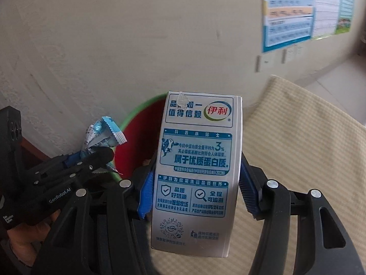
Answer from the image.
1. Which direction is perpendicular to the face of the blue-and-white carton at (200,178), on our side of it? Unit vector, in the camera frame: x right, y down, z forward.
[-0.18, -0.13, -0.97]
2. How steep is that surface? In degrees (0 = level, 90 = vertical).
22°
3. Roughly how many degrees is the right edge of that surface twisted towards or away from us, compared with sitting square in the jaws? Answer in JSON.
{"direction": "towards", "degrees": 5}
